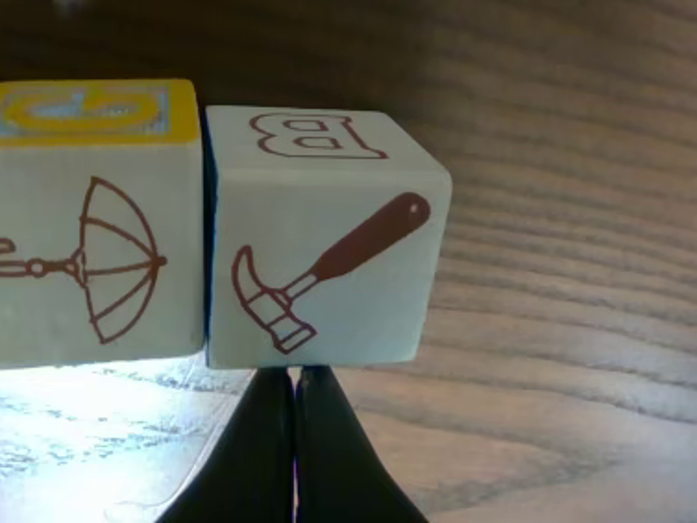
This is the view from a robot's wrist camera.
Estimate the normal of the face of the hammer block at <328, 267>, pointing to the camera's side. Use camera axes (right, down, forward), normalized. [0.26, 0.48, -0.84]
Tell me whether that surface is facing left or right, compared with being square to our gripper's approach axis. Right
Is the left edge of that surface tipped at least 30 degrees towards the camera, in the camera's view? Nope
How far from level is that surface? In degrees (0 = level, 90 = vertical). 1 degree
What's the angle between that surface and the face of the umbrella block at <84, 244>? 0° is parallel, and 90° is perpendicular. 1 degree
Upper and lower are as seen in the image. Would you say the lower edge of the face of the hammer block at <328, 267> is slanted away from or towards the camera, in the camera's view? Away from the camera
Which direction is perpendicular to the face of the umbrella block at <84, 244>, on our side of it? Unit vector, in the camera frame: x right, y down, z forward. [0.25, 0.49, -0.84]
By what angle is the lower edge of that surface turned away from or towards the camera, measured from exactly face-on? 28 degrees away from the camera
